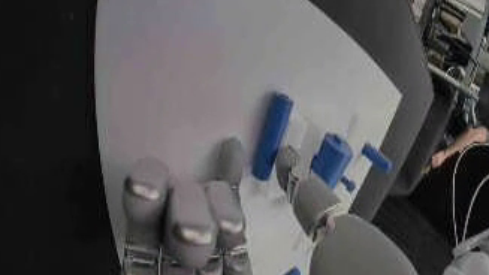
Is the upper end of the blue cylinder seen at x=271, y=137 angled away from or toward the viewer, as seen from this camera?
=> Toward.
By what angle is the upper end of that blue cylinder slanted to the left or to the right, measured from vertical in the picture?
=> 20 degrees right.
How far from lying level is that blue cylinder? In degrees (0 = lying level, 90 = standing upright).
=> 5 degrees.
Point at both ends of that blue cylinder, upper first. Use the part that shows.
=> x=286, y=96 and x=256, y=178
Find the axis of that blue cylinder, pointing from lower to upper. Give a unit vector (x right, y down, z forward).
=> [0.31, -0.85, -0.42]
